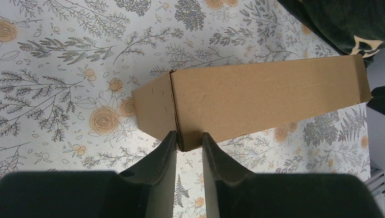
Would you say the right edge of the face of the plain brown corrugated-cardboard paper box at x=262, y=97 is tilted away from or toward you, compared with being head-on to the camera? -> Away from me.
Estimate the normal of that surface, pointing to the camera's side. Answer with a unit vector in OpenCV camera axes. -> x=0.40, y=-0.05, z=-0.92
